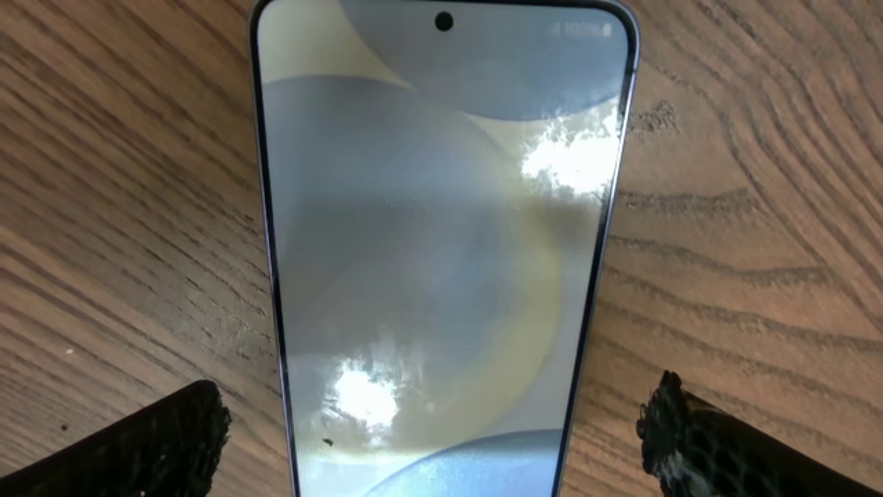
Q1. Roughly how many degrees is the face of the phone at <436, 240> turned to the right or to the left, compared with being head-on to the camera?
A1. 0°

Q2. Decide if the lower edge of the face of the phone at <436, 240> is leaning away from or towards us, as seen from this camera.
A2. Away

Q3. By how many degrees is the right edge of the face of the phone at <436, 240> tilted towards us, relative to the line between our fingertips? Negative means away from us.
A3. 0

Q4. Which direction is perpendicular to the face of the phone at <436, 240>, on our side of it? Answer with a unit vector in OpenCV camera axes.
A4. [0.00, 0.35, -0.94]

